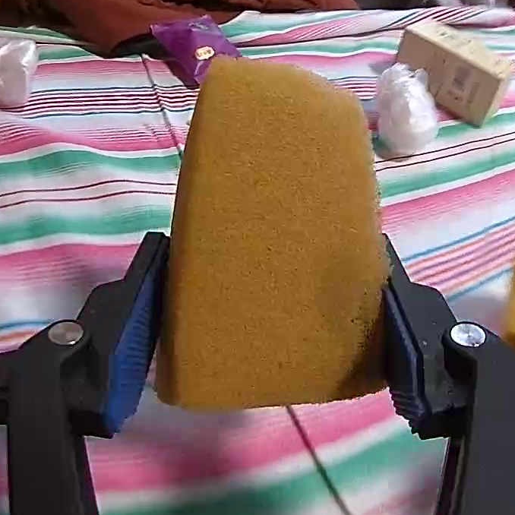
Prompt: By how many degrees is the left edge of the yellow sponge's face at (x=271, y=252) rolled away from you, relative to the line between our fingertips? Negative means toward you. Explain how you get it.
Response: Normal (right, down, forward): [0.22, -0.21, -0.95]
Line between the fingertips: [1.00, 0.00, 0.00]
Result: -13

